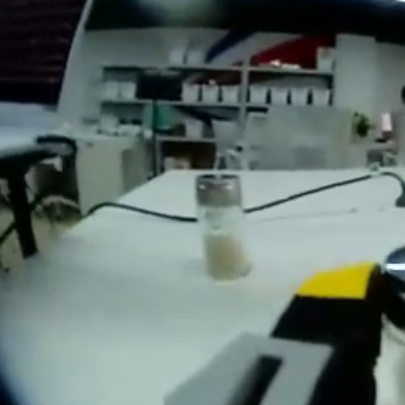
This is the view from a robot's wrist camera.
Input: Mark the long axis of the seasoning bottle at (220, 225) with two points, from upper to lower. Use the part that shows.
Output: (216, 173) and (228, 277)
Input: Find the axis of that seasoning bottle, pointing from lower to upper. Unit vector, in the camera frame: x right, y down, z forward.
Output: (-0.05, -0.98, -0.19)
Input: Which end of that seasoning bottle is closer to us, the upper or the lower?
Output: upper
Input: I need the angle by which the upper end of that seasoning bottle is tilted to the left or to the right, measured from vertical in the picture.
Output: 6° left
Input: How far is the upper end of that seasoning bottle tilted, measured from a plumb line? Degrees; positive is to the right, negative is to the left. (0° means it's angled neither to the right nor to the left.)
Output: 1
